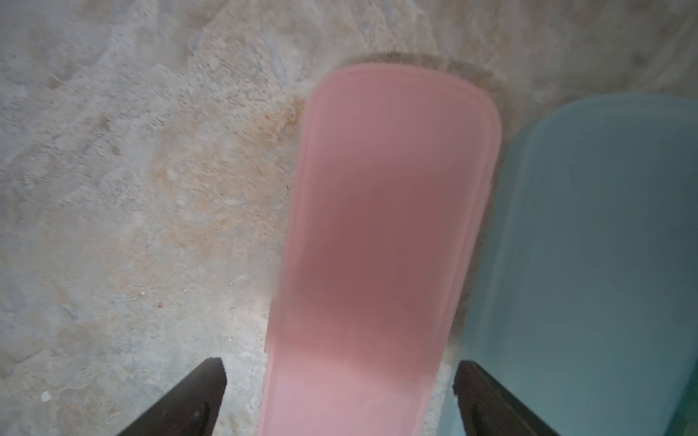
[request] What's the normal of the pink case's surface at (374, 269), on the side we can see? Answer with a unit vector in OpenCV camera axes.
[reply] (-0.10, 0.09, -0.99)
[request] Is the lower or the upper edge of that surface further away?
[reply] The lower edge.
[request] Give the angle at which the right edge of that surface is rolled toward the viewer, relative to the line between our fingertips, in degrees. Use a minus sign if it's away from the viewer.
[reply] 8
